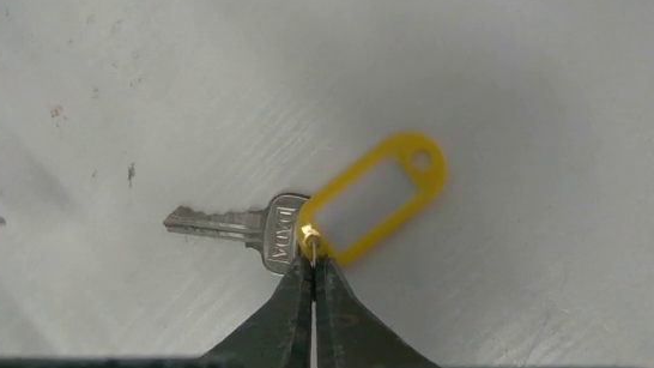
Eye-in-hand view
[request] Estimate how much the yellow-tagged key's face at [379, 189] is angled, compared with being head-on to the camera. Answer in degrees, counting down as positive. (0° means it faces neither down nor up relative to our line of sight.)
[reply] -2
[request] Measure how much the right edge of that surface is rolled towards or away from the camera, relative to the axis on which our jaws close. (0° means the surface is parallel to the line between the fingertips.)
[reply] Towards by 11 degrees
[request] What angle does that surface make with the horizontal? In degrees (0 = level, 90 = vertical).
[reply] 1 degree
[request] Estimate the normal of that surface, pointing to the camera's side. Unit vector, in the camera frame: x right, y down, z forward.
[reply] x=-0.18, y=-0.04, z=-0.98
